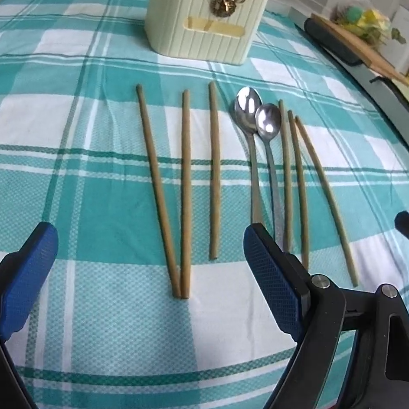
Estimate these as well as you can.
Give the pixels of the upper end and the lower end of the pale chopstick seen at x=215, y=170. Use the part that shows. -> x=212, y=81 and x=213, y=260
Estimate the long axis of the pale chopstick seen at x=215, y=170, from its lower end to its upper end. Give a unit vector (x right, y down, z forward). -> [0.03, -0.83, 0.55]
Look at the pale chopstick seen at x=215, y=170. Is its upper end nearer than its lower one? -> nope
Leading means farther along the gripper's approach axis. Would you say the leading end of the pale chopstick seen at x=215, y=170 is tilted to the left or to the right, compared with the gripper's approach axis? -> to the right
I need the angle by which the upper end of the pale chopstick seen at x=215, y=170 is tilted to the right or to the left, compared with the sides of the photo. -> 0 degrees
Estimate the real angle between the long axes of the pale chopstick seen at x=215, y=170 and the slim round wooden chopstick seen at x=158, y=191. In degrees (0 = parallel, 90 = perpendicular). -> 17 degrees
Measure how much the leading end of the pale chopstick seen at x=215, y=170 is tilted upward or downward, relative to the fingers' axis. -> 31 degrees upward
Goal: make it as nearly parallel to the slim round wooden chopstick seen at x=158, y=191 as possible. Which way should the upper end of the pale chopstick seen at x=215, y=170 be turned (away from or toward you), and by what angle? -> turn it 7 degrees toward me
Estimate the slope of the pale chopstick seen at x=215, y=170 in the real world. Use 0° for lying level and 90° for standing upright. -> 0 degrees
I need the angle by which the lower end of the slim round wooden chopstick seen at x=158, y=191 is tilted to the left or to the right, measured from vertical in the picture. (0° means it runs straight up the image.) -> 10 degrees to the right
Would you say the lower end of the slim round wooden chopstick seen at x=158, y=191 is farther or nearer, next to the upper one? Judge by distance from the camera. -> nearer
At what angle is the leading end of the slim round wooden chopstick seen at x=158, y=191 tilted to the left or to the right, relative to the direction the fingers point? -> 9 degrees to the left
